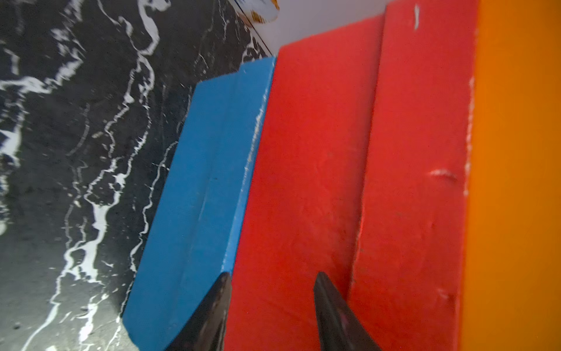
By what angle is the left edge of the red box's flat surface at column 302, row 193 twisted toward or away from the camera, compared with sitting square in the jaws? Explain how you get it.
Normal (right, down, forward): (-0.51, -0.24, -0.83)
Line between the fingertips: (1.00, 0.00, 0.03)
Result: 32° away
